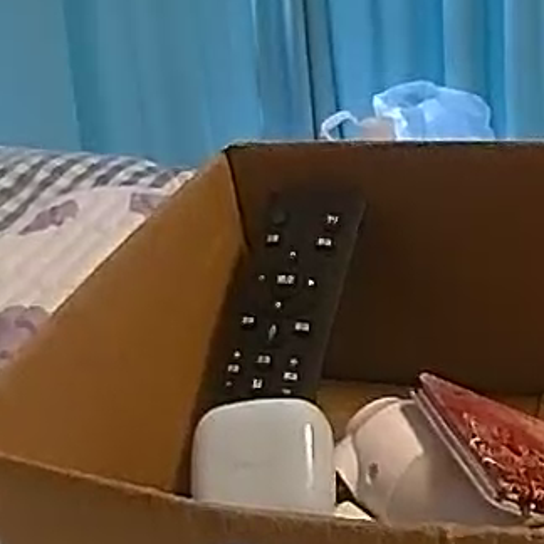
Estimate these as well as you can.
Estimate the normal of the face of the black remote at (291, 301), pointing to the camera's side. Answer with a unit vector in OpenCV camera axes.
x=-0.40, y=-0.47, z=-0.79
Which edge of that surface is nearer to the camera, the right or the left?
right
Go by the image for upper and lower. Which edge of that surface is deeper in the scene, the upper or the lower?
upper
